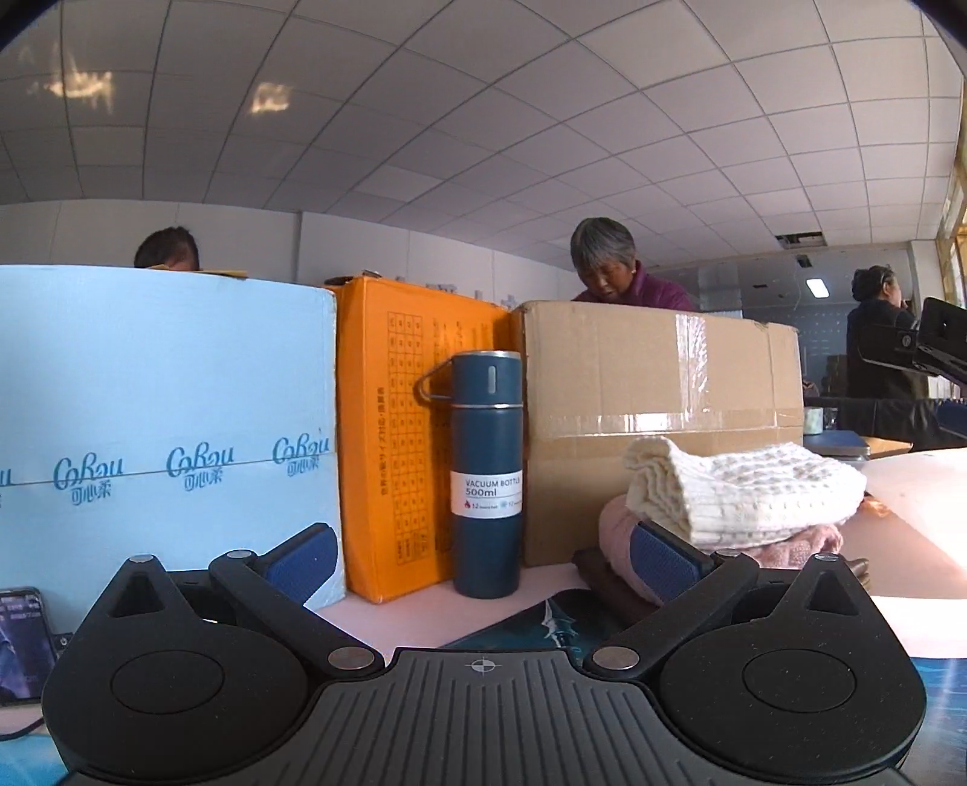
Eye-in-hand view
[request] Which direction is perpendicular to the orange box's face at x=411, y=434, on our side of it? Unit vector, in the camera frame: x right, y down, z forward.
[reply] (0.74, -0.04, -0.67)
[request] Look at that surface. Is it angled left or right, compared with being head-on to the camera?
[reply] right
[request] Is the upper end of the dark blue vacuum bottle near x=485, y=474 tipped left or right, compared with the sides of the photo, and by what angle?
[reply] 1 degree right
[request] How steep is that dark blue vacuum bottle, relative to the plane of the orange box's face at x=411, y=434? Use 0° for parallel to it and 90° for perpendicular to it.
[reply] 3 degrees
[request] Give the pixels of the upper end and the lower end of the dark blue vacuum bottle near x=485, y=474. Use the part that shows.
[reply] x=488, y=350 and x=481, y=598
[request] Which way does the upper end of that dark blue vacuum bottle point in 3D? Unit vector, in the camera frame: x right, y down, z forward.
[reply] (0.03, -1.00, 0.02)
